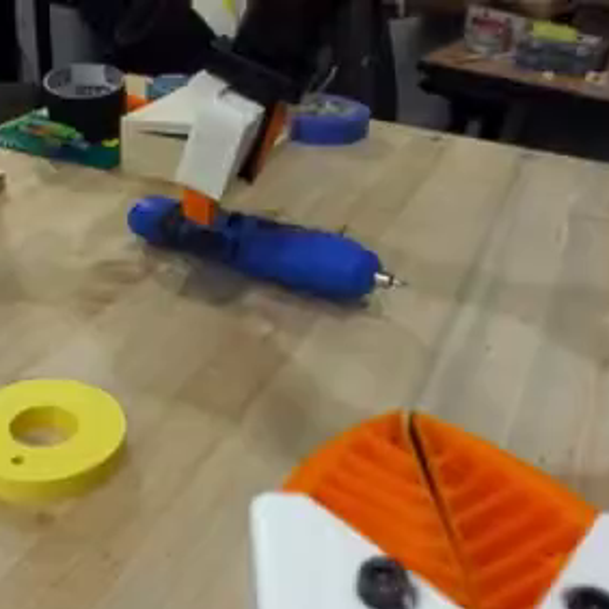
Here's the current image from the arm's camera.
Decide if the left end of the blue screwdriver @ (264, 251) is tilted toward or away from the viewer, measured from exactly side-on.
Away
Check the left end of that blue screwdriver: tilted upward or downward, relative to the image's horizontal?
Up
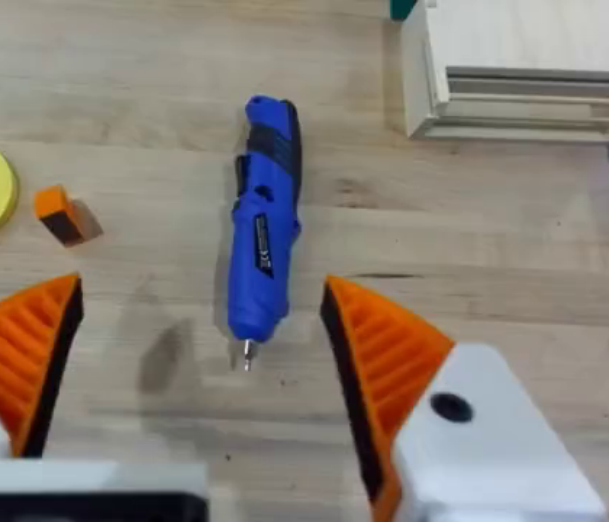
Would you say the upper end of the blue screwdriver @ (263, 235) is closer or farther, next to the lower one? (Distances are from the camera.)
Farther
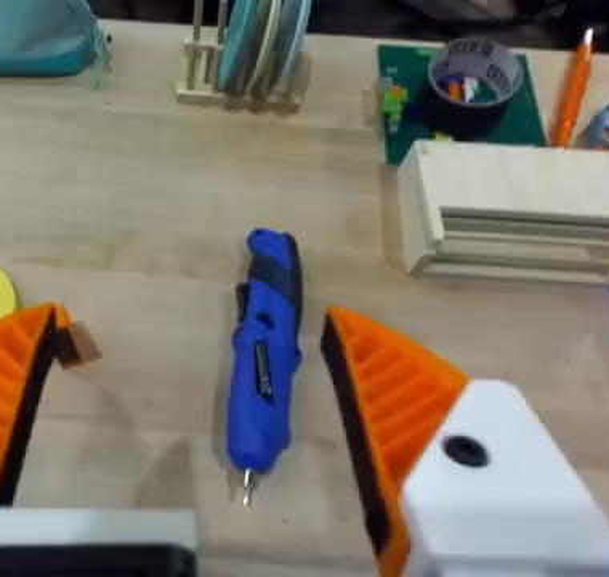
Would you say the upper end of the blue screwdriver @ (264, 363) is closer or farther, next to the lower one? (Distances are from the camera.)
Farther
